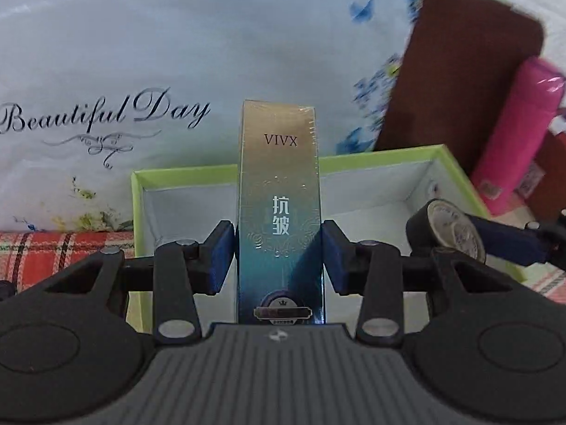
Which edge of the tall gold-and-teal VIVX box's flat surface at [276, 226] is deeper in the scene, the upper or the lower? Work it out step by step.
Normal (right, down, forward): [0.12, -0.31, -0.94]
Result: the upper edge
